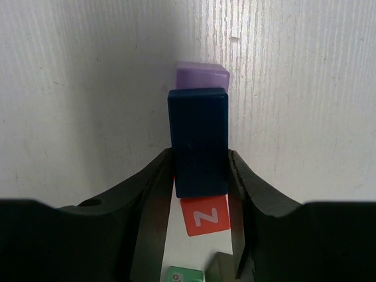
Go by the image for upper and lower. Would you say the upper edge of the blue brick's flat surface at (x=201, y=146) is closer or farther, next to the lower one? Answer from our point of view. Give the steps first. Normal (right, down, forward): (-0.02, 0.43, -0.90)
Result: closer
